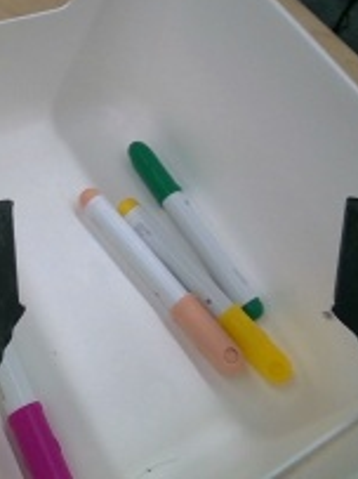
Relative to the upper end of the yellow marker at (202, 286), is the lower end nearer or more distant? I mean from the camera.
nearer
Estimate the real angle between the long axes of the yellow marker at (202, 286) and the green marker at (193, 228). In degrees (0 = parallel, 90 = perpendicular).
8 degrees
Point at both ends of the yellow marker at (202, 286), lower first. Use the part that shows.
(290, 379) and (123, 201)
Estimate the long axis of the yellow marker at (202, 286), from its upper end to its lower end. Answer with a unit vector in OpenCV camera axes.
[0.67, 0.69, -0.28]
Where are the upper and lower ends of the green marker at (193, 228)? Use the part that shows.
(132, 143) and (258, 317)
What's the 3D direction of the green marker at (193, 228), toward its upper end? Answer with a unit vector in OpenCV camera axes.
[-0.55, -0.79, 0.26]
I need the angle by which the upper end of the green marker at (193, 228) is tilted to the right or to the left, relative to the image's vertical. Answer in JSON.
{"direction": "left", "degrees": 36}
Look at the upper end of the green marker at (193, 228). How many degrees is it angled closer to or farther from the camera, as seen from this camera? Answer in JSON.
{"direction": "farther", "degrees": 16}
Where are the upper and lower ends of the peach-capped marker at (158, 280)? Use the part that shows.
(81, 193) and (241, 371)
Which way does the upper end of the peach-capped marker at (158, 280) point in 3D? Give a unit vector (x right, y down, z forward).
[-0.67, -0.70, 0.23]
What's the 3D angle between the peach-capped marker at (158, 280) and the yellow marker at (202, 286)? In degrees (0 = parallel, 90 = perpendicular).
3 degrees
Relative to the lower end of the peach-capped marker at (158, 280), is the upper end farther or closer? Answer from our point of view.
farther
